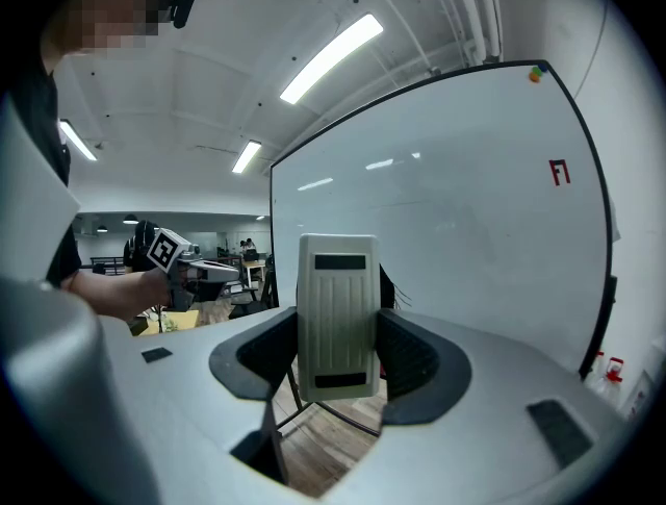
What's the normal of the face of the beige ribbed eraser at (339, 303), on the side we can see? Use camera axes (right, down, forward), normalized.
[0.13, -0.05, -0.99]
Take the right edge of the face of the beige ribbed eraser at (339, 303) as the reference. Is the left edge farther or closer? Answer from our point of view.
Closer.
